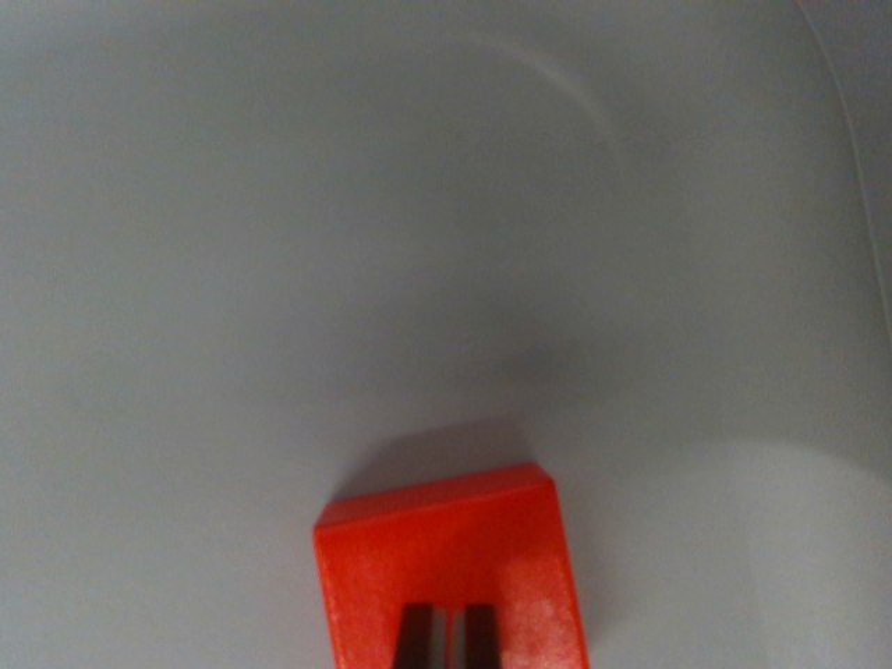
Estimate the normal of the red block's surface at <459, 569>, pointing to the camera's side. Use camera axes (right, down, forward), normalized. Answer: (0.04, -0.01, -1.00)
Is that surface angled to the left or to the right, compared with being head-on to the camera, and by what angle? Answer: 3 degrees right
